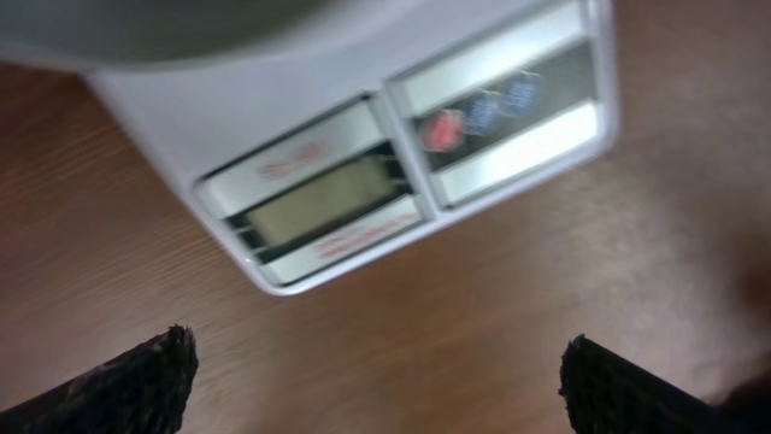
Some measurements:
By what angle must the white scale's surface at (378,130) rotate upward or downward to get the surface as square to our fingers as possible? turn it 4° upward
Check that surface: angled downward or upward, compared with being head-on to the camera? downward
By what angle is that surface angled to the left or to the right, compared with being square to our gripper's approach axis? 10° to the right
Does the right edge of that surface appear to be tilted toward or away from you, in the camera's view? away from me
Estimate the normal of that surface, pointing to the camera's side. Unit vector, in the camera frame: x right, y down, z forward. (0.16, 0.50, -0.85)
